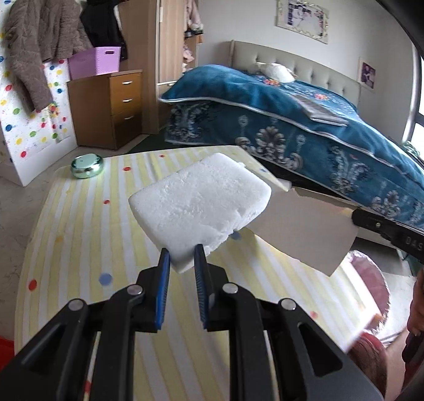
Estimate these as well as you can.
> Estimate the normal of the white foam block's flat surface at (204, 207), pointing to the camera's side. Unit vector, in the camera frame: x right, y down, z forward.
(0.10, -0.61, -0.78)
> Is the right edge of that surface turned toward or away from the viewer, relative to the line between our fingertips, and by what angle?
2° toward
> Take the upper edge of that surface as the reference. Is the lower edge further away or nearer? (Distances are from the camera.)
Nearer
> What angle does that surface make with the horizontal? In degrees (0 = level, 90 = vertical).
13°
